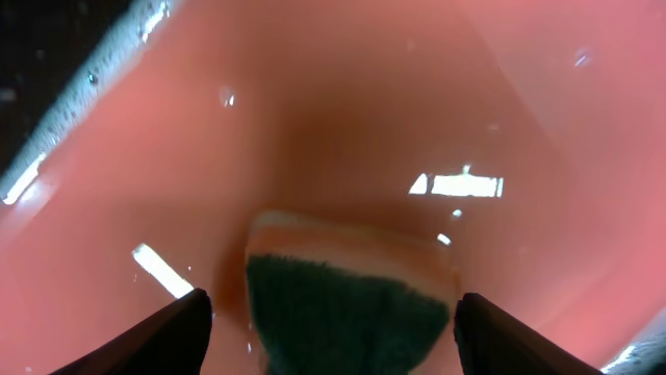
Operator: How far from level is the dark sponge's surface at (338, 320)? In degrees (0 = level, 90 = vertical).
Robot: 7°
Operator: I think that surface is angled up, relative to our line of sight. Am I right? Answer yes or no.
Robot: no
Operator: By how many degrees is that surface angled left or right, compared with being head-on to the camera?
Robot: 4° left
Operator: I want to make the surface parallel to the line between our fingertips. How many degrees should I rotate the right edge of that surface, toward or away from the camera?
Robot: turn it 4° away from the camera
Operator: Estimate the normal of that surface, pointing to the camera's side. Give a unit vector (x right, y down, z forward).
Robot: [-0.08, 0.07, -0.99]
